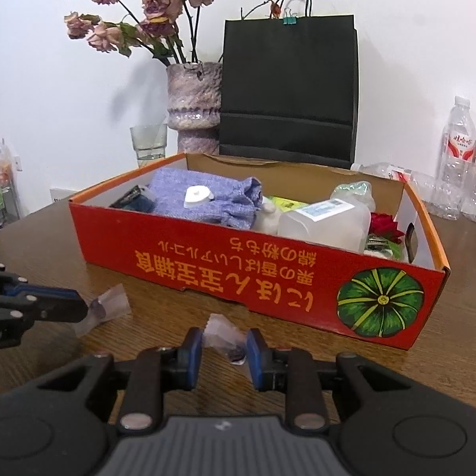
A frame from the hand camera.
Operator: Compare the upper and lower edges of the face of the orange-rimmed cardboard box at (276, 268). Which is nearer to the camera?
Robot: the upper edge
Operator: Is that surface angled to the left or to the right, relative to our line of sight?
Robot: to the left
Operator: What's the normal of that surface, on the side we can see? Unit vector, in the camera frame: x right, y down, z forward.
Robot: x=-0.39, y=0.44, z=-0.81
